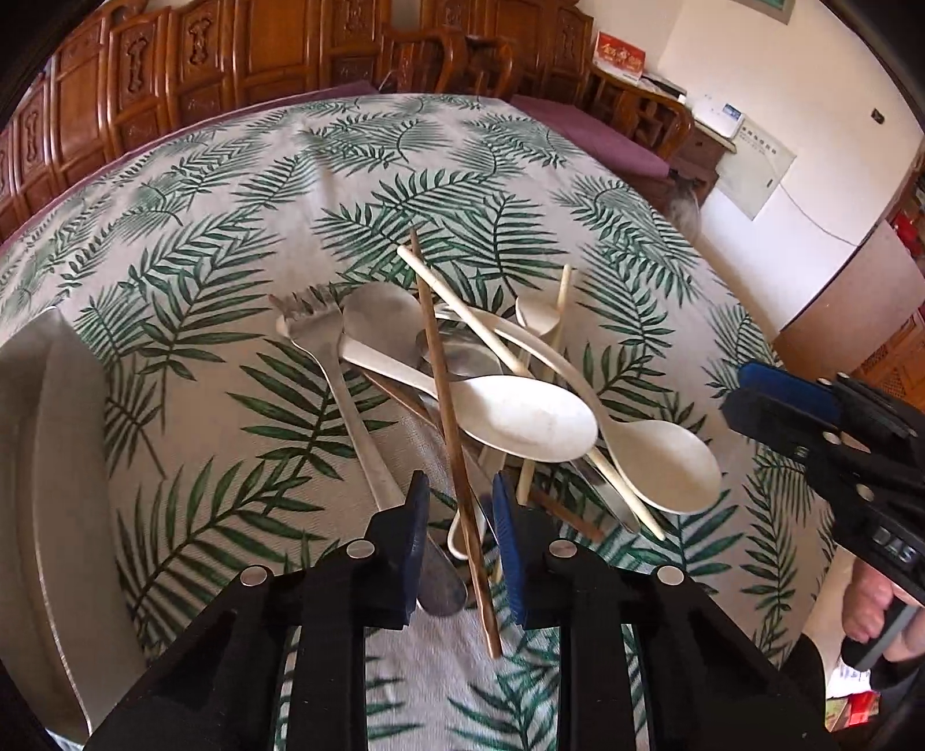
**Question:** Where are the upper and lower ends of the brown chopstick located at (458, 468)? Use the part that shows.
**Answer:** (423, 274) and (496, 658)

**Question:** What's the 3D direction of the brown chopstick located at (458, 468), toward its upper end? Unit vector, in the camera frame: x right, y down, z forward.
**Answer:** x=-0.19, y=-0.89, z=0.42

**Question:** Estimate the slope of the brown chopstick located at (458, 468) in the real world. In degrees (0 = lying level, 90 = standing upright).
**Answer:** 5 deg

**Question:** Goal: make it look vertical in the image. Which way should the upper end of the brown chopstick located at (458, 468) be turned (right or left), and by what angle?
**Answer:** turn it 11 deg right

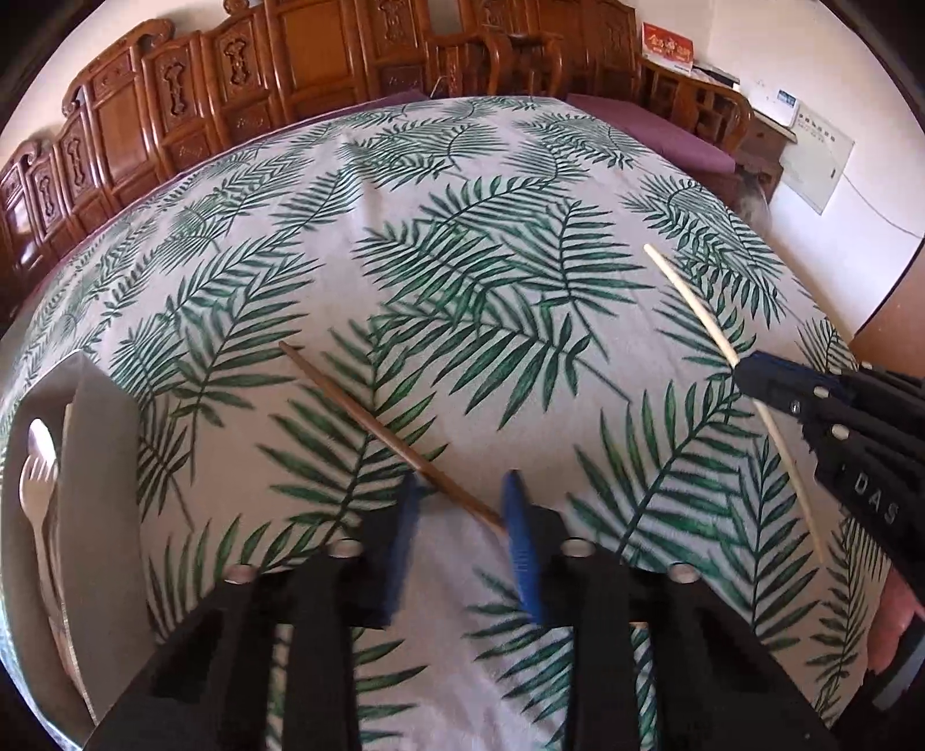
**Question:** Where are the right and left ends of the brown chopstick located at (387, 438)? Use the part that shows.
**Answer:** (502, 527) and (279, 341)

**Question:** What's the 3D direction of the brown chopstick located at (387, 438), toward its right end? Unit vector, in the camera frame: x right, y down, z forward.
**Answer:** x=0.78, y=0.53, z=-0.33

